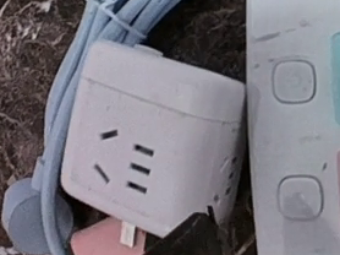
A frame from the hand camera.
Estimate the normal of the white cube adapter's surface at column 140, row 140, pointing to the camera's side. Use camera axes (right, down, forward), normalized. [-0.40, 0.03, -0.92]
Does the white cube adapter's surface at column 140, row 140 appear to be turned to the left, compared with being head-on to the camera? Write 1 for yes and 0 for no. 1
